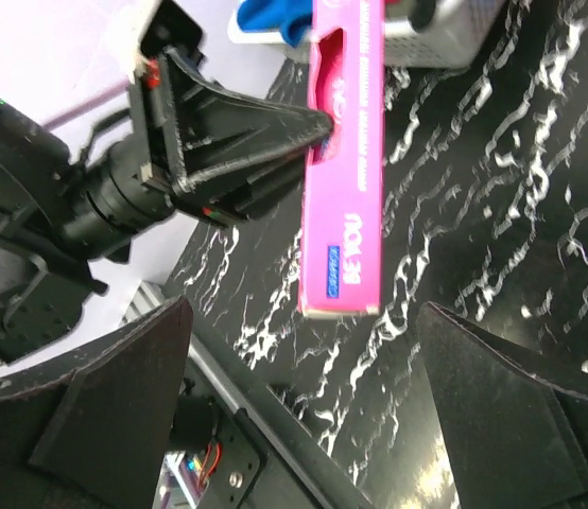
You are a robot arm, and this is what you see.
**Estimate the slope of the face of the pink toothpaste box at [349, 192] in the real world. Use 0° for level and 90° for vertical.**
32 degrees.

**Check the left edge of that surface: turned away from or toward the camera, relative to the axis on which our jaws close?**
Away.

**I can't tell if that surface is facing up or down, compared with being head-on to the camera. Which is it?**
Up.

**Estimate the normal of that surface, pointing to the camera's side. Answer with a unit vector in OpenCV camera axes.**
x=-0.19, y=-0.18, z=-0.96

